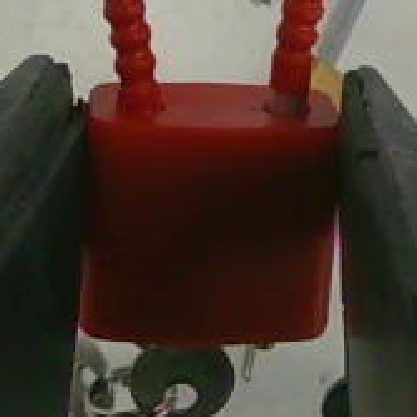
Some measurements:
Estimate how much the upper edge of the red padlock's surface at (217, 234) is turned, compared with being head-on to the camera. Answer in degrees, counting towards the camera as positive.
31
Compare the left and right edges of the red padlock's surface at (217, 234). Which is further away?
Right
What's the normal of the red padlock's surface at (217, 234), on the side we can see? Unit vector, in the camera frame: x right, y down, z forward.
[0.14, 0.48, -0.86]
